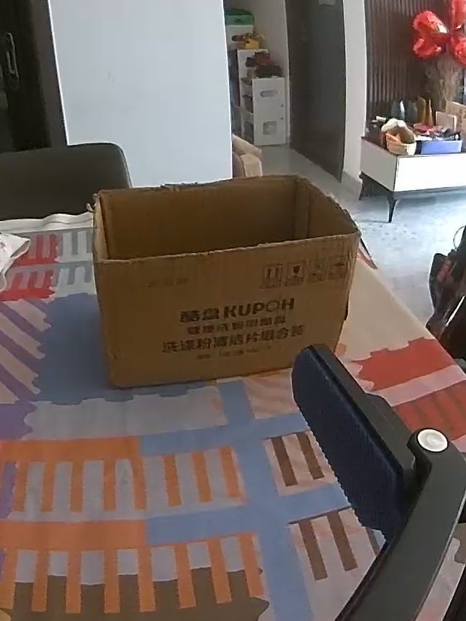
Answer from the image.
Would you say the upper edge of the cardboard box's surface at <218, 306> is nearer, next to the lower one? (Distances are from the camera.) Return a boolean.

true

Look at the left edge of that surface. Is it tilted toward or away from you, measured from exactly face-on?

toward

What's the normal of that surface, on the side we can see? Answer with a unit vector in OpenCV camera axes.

(0.22, 0.62, -0.75)

